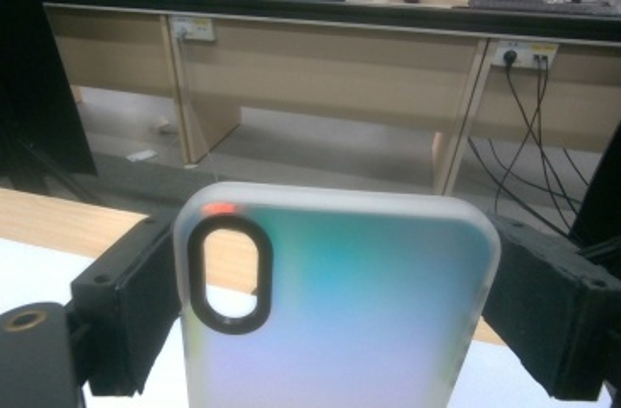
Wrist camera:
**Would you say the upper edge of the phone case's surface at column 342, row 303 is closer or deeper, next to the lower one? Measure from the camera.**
Closer

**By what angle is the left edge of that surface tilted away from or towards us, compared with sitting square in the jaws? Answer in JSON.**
{"direction": "away", "degrees": 1}

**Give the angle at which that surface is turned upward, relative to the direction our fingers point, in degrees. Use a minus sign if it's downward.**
-3

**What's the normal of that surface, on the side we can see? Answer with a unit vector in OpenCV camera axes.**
x=0.03, y=0.36, z=-0.93

